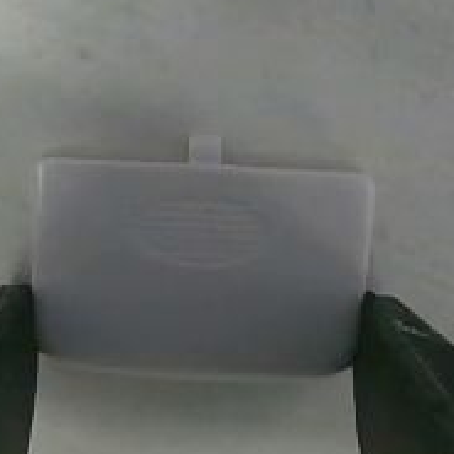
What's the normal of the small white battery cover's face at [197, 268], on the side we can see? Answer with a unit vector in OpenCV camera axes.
(0.02, 0.33, -0.94)
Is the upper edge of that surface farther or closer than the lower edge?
Closer
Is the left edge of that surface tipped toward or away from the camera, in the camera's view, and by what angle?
0°
